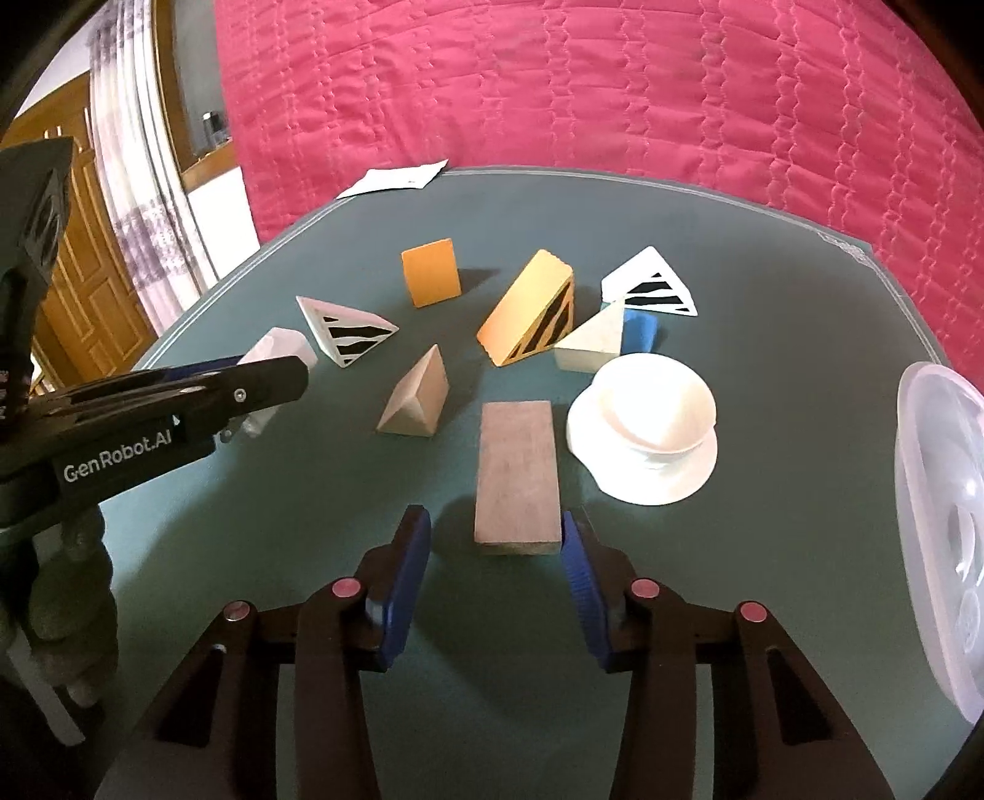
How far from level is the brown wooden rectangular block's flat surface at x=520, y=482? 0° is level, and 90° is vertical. 0 deg
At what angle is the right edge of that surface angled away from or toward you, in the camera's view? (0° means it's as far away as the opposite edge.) 2 deg toward
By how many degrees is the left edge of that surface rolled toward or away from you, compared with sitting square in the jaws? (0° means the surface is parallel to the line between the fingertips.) 6 deg away
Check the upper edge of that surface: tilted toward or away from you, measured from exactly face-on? Away
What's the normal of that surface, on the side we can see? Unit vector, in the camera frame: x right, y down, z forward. [-0.09, -0.67, -0.74]
